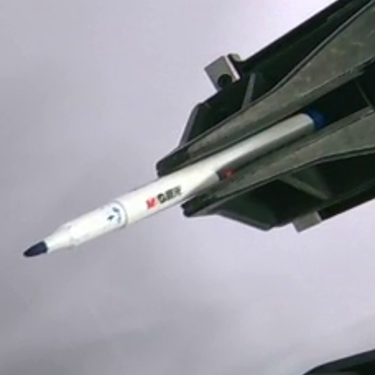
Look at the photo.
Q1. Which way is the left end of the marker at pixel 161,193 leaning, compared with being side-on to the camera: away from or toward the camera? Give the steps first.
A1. Ends: left 26,258; right 321,116
Axis, right to left (right, down, forward): (-0.67, 0.33, -0.66)
Result: Toward.

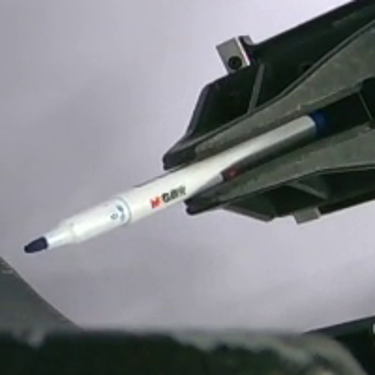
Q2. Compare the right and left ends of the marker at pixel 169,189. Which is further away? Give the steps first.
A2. Ends: right 324,119; left 26,252
Axis, left to right (right, down, forward): (0.72, -0.35, 0.61)
Result: Right.

